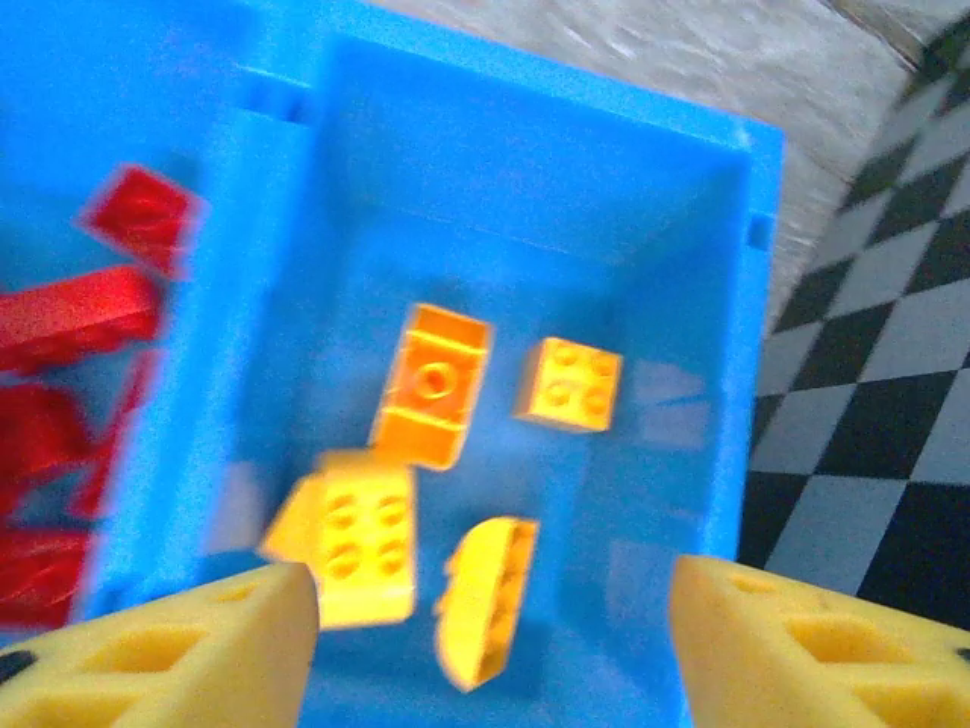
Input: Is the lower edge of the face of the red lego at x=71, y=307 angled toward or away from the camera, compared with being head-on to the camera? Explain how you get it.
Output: Normal (right, down, forward): [0.17, -0.17, -0.97]
Result: toward
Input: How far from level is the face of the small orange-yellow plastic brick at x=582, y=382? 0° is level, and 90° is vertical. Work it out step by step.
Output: Normal (right, down, forward): [0.13, -0.09, -0.99]
Up: [0.18, -0.14, -0.97]
Result: 4°
